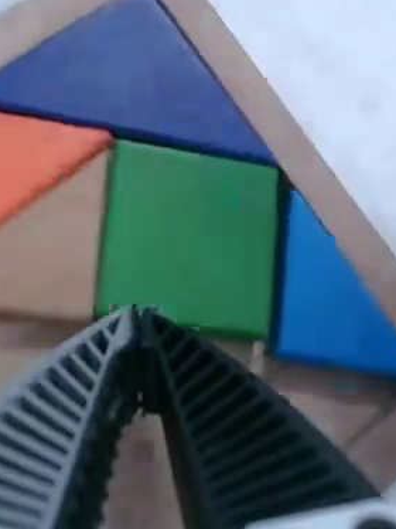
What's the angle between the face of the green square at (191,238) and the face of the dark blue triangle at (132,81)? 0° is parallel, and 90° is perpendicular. 2 degrees
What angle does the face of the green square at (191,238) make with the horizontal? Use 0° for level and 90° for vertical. 2 degrees
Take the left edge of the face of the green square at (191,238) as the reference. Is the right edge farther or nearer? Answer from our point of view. Farther
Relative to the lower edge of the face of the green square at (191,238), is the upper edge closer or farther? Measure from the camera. Farther
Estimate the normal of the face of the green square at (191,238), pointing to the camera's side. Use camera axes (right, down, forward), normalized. x=0.21, y=-0.13, z=-0.97
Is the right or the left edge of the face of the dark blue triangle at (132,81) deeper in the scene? Right
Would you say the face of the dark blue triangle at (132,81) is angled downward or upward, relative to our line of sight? Up
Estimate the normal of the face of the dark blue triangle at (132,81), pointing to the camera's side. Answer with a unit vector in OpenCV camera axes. x=0.23, y=-0.16, z=-0.96
